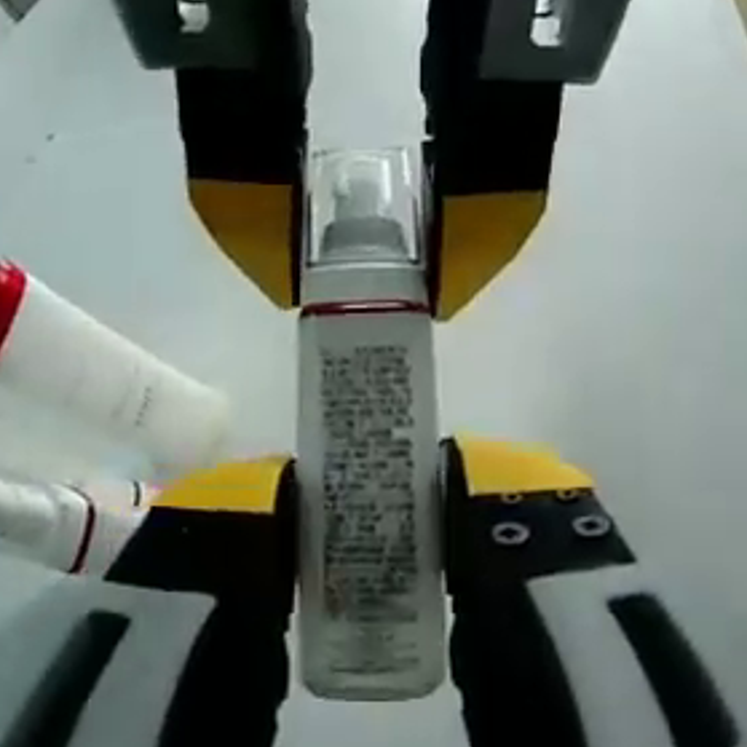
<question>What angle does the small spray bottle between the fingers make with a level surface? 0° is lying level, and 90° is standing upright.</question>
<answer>5 degrees.</answer>
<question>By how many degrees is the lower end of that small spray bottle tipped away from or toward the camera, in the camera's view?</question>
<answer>14 degrees toward.</answer>
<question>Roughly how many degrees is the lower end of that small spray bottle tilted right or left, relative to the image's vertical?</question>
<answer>1 degree right.</answer>
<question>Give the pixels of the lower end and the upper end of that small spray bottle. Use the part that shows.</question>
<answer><370, 699> and <359, 152></answer>
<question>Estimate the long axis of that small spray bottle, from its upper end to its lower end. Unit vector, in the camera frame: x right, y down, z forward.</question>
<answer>(0.03, 0.96, -0.28)</answer>
